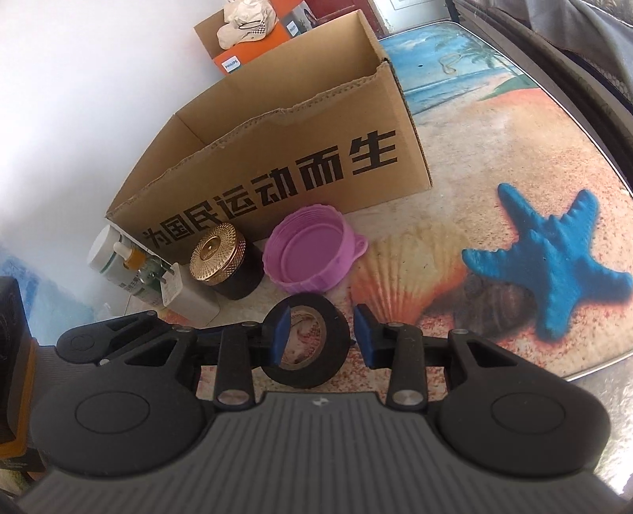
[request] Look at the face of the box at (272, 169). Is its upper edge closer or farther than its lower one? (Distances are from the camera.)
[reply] closer
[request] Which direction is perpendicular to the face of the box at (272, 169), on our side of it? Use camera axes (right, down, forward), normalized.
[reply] [-0.03, 0.86, -0.51]
